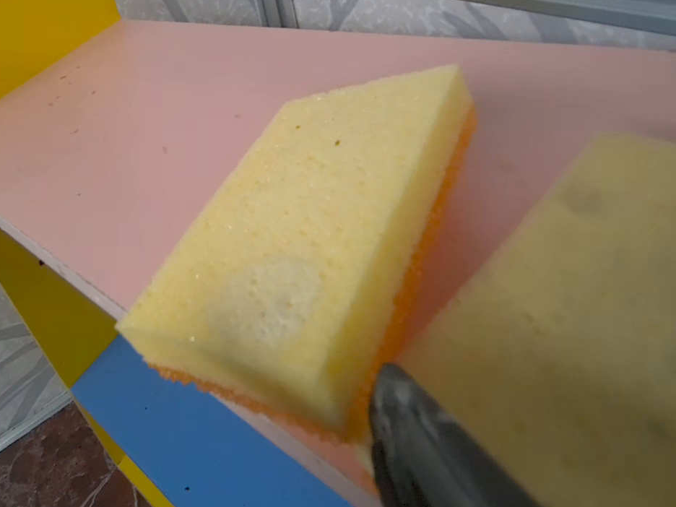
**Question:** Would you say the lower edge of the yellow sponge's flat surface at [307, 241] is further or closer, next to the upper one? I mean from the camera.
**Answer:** closer

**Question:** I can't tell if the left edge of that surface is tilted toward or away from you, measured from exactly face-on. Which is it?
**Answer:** away

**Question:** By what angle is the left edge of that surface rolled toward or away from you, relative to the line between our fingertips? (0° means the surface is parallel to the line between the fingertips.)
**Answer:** away by 28°

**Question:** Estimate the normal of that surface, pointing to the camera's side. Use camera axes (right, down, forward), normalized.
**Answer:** [-0.32, -0.70, -0.64]

